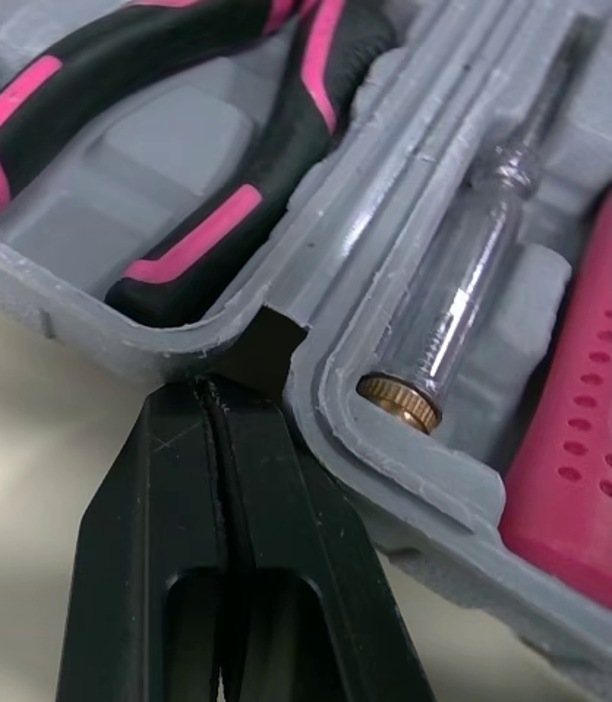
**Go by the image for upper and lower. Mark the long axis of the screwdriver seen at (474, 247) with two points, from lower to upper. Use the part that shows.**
(392, 418) and (578, 33)

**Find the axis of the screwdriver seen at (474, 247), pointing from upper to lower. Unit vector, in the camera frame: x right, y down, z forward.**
x=-0.42, y=0.74, z=-0.52

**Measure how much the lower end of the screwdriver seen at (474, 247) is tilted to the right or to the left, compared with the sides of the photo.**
to the left by 26 degrees

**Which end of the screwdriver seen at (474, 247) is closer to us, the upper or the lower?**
the lower end

